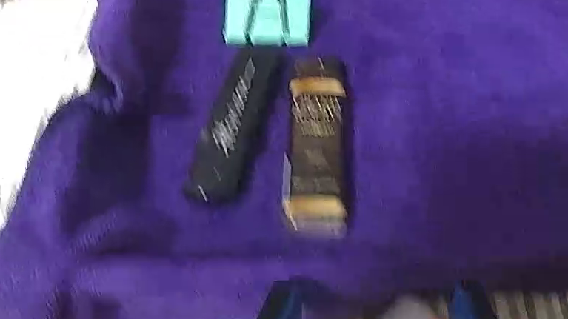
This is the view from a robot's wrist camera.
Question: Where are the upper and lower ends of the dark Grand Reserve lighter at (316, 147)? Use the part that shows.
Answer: (317, 57) and (315, 236)

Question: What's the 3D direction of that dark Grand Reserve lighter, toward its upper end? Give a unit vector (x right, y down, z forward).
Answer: [0.04, -0.86, 0.51]

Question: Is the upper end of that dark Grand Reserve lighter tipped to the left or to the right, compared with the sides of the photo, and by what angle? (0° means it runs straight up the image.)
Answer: right by 1 degree

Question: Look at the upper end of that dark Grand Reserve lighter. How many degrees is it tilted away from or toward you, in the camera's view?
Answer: away by 34 degrees

